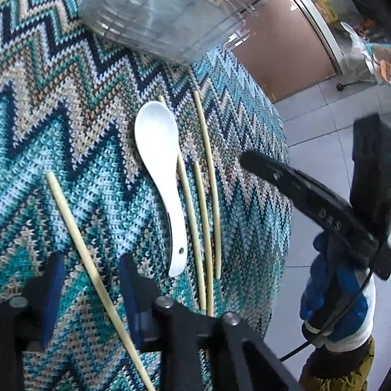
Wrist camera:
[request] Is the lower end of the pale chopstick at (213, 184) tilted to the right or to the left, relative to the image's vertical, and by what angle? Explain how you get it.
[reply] Ends: lower (217, 279); upper (194, 90)
Result: Right by 7 degrees.
